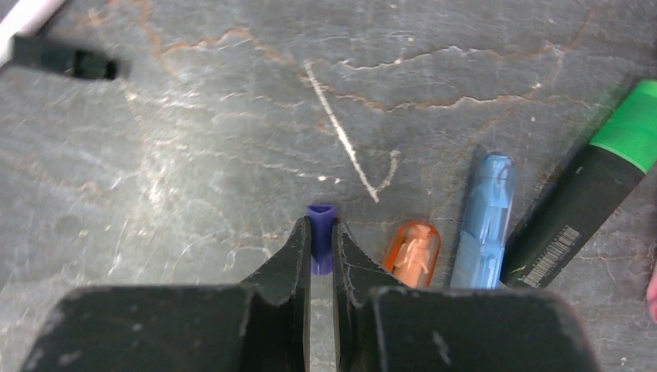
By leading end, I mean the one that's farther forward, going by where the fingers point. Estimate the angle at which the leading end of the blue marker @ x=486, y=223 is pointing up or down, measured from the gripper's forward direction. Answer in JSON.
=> {"direction": "up", "degrees": 46}
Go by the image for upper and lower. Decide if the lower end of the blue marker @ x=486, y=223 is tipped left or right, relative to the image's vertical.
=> left
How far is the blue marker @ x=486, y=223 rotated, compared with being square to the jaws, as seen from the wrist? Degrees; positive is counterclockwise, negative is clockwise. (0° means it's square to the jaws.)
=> -10
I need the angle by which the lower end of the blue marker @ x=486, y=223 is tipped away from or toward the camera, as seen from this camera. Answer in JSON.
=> {"direction": "away", "degrees": 8}
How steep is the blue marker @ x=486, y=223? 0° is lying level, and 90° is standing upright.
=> 7 deg
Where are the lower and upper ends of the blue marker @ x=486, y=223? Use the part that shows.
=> x=473, y=293 and x=499, y=153
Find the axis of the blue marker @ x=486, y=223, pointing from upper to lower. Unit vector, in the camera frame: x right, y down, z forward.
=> (-0.13, 0.99, 0.11)
